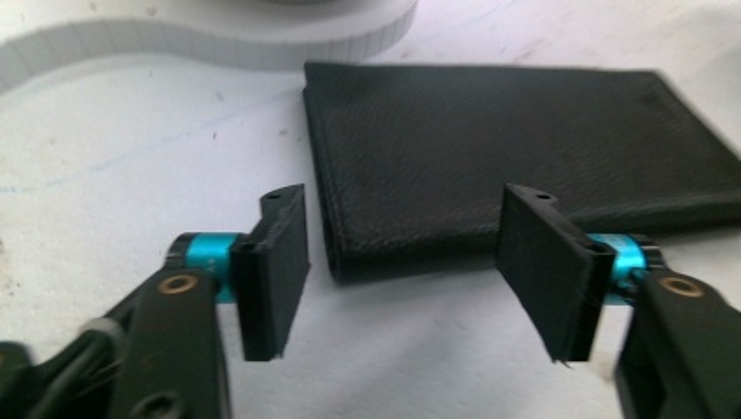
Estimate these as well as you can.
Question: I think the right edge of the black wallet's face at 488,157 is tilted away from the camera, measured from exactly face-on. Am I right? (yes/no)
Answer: Yes.

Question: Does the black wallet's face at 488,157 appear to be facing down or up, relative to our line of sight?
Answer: Up.

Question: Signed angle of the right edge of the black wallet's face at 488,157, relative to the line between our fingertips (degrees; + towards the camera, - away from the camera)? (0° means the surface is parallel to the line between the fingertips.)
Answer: -9

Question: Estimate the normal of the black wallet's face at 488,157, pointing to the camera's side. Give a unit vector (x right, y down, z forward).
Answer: (0.16, -0.55, -0.82)

